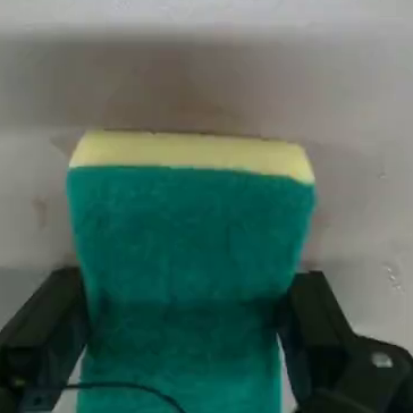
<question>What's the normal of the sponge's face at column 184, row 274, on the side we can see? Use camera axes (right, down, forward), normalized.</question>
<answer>x=0.02, y=0.39, z=-0.92</answer>
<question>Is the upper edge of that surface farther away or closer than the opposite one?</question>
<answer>closer</answer>
